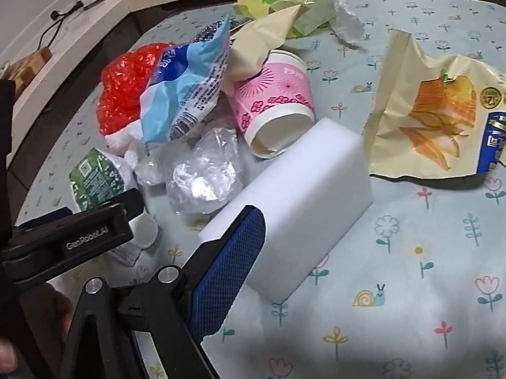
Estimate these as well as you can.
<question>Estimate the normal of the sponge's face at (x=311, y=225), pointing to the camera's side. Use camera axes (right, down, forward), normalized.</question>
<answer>(0.56, 0.50, -0.66)</answer>
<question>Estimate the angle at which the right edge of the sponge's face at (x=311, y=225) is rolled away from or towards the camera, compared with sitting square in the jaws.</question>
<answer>54° away</answer>
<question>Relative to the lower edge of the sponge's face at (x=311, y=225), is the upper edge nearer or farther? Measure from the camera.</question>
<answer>nearer</answer>
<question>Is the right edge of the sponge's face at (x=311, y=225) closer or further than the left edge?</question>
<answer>further</answer>
